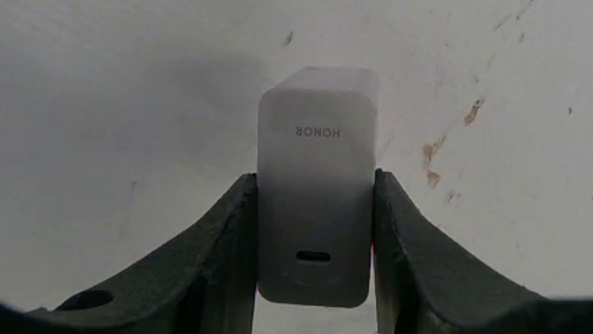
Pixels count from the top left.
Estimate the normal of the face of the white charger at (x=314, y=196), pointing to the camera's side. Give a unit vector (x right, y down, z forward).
x=-0.14, y=0.23, z=-0.96
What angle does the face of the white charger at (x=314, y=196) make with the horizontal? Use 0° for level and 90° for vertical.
27 deg
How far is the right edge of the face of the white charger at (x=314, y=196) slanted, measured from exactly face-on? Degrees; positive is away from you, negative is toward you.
-7
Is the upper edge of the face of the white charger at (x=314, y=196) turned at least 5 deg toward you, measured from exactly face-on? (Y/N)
Y
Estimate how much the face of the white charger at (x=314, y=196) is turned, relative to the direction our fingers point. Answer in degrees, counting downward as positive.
-42
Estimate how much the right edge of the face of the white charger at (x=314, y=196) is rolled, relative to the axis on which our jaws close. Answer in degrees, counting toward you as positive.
4
